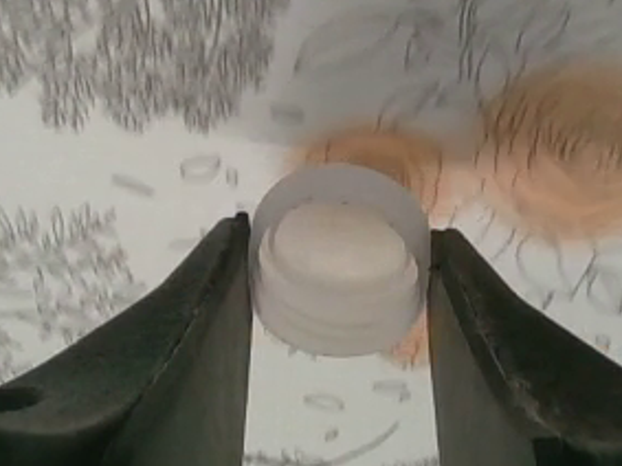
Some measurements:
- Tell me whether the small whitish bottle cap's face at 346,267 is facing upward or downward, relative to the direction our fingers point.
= Upward
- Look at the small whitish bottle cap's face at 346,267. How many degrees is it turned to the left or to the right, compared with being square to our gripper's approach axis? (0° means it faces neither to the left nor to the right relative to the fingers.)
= To the left by 4°
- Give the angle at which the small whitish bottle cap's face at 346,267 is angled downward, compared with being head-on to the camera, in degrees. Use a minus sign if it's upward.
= 39
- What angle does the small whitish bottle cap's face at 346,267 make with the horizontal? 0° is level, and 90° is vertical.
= 2°
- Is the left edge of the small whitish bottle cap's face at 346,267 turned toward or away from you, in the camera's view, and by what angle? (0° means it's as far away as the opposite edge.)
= Away from me by 6°
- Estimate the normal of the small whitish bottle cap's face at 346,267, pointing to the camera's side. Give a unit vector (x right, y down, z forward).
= [-0.11, 0.60, -0.80]
